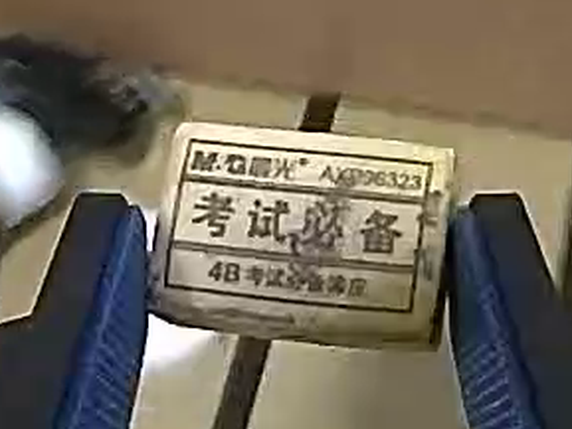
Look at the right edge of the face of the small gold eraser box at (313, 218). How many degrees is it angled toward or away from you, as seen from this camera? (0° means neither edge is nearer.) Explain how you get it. Normal (right, down, forward): (-0.13, -0.36, -0.93)
Result: Toward me by 7 deg.
